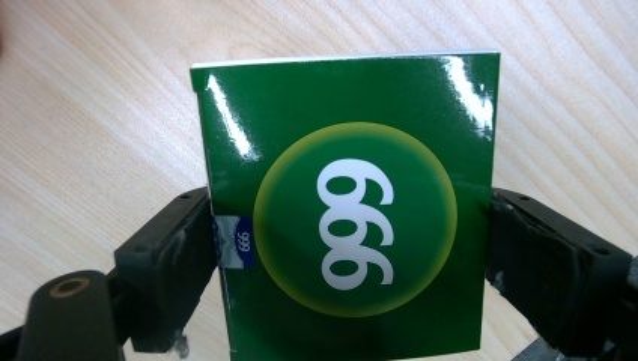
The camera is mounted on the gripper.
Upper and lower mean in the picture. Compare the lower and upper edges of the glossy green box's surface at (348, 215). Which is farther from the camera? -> The lower edge
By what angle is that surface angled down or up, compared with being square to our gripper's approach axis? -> 5 degrees up
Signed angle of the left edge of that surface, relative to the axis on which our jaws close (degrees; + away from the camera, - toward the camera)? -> -1
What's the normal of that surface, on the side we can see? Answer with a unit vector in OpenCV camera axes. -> x=0.03, y=0.22, z=-0.98
